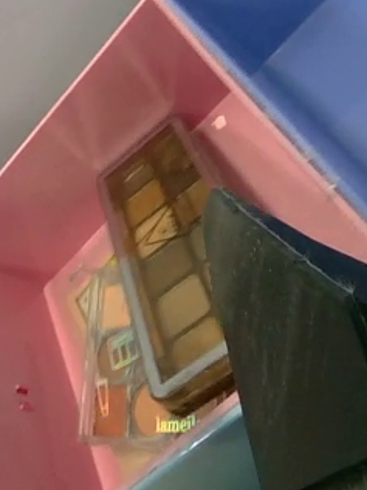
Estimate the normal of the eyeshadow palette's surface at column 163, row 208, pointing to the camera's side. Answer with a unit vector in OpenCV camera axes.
x=-0.58, y=-0.45, z=-0.68
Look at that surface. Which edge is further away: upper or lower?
upper
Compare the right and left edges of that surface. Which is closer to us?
right
